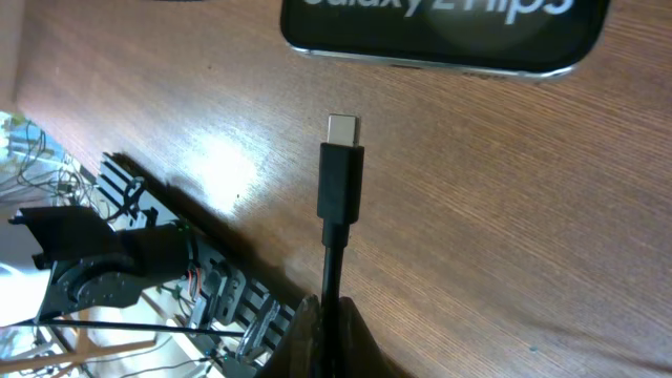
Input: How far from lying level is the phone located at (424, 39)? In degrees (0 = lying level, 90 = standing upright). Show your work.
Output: Ends: right (594, 51); left (280, 30)
Axis, left to right (right, down, forward): [0.91, 0.23, -0.36]
Up: [-0.48, 0.05, -0.88]
Result: 6°.
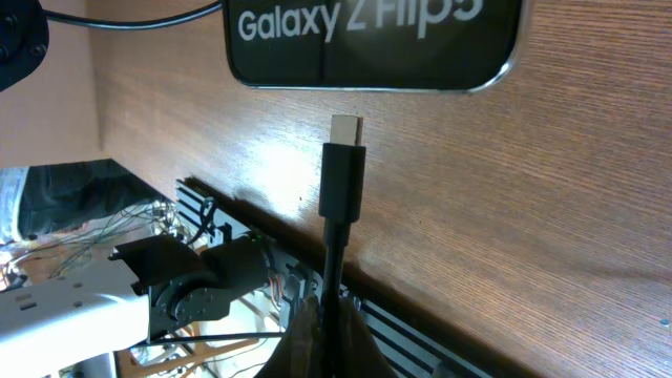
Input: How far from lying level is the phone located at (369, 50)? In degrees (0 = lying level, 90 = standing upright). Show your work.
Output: Ends: right (522, 48); left (226, 53)
Axis, left to right (right, down, forward): [0.82, 0.20, -0.53]
Up: [-0.62, 0.19, -0.76]
Result: 4°.
